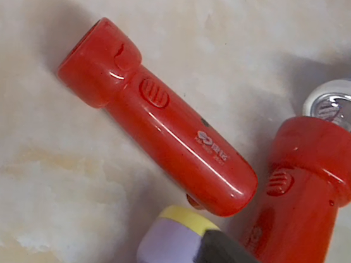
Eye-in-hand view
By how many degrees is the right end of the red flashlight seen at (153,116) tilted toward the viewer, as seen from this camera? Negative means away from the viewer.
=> -18
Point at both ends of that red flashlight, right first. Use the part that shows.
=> (244,205) and (78,42)
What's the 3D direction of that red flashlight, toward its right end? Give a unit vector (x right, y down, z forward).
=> x=0.67, y=0.66, z=0.34
